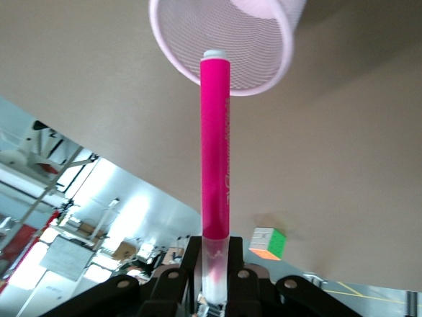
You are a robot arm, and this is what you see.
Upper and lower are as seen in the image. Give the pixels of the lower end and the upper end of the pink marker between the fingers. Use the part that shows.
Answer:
(216, 303) and (214, 50)
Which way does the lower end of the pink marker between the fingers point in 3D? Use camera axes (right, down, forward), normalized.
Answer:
x=0.01, y=0.98, z=0.18
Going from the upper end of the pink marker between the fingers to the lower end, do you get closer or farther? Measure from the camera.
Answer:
Farther.
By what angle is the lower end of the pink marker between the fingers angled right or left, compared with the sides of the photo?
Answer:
0°.
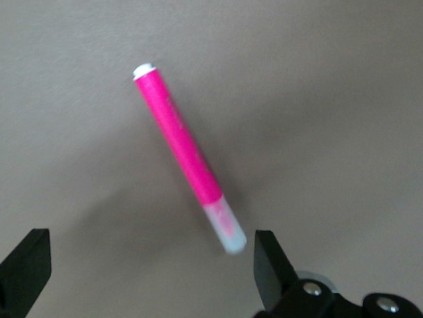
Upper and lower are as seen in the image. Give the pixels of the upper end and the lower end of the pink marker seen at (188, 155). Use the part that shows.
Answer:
(139, 66) and (240, 251)
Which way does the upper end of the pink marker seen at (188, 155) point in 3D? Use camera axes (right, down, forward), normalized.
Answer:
x=-0.45, y=-0.85, z=-0.28
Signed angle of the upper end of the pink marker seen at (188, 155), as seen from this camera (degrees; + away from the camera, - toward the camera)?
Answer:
-15
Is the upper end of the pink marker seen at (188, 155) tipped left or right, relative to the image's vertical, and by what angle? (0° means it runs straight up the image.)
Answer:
Left by 29°.
